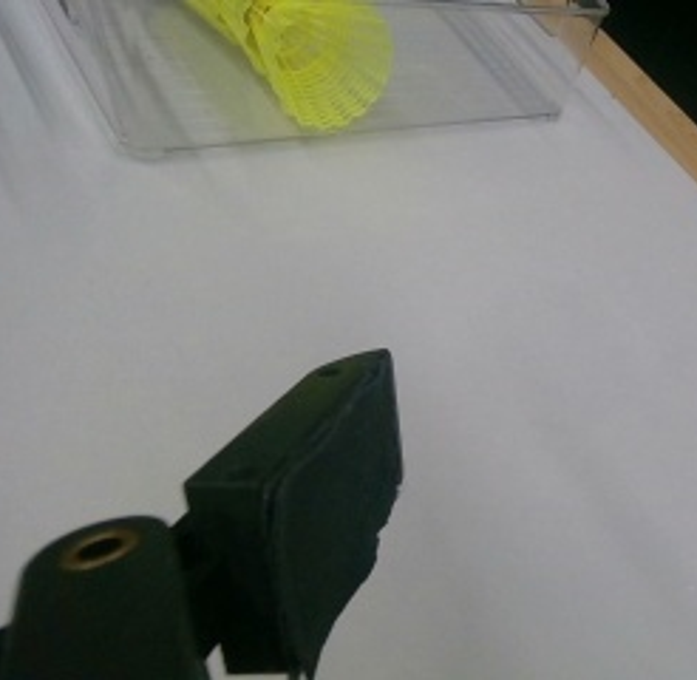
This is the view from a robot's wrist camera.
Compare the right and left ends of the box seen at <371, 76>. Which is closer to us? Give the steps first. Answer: Ends: right <609, 63>; left <76, 92>
Axis, left to right (right, down, forward): (0.90, -0.31, 0.29)
Result: left
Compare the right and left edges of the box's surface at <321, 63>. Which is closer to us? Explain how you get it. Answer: Normal (right, down, forward): (0.41, 0.81, -0.41)
Result: left
